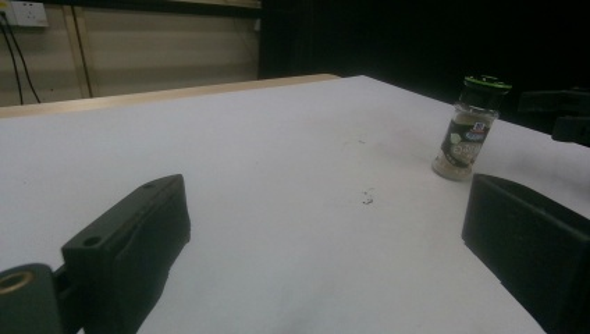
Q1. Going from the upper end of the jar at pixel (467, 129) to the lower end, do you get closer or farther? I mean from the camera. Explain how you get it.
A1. Ends: lower (446, 178); upper (489, 76)
Axis, upper to lower (right, down, forward): [-0.16, 0.89, 0.42]
Result: farther

